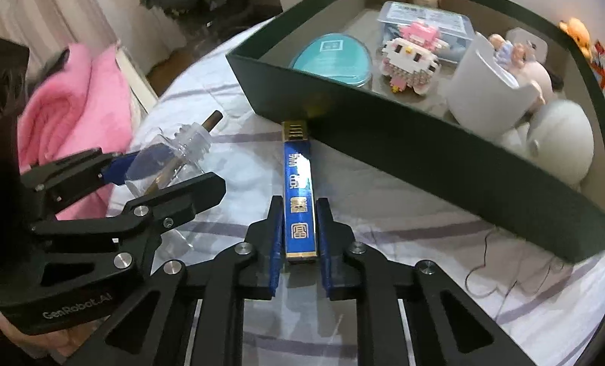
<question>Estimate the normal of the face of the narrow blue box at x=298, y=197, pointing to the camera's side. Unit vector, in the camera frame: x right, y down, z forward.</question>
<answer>x=-0.04, y=-0.44, z=-0.90</answer>
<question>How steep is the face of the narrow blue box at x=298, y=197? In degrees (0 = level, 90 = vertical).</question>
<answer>9°</answer>
